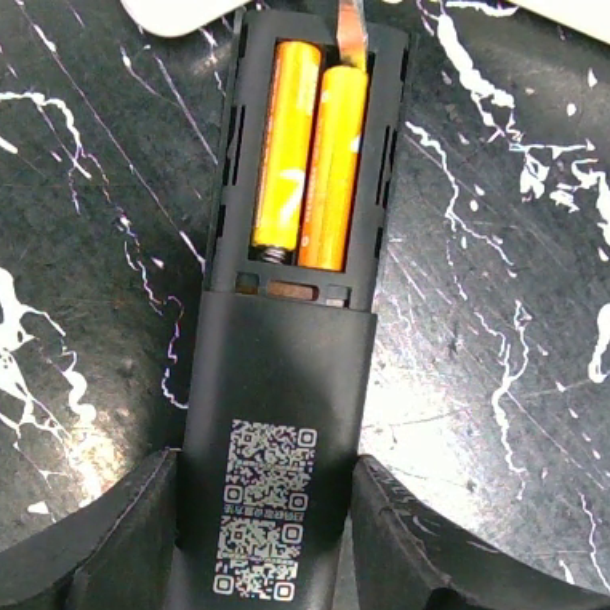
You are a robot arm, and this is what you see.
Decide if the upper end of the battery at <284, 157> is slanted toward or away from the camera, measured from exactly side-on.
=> Away.
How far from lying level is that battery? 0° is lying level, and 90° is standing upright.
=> 4°.
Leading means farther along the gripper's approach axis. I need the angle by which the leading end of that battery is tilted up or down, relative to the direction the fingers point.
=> 44° up.
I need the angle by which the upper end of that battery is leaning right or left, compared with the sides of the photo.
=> 7° right.
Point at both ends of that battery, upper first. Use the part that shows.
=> <298, 41> and <272, 261>
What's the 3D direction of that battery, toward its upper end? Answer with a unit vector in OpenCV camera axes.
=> [0.12, -0.99, 0.07]
